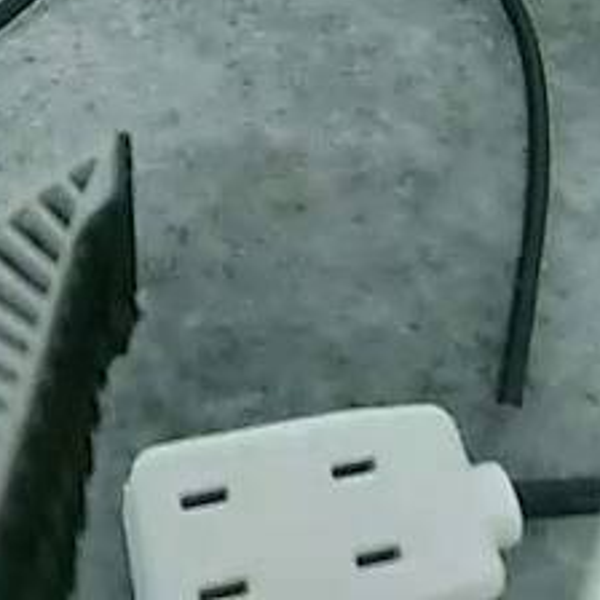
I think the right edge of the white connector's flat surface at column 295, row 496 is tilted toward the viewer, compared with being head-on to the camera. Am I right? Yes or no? No
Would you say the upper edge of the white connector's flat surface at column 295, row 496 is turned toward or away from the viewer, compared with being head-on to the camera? Away
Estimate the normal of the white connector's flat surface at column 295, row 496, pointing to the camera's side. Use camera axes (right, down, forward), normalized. [0.18, -0.49, -0.85]
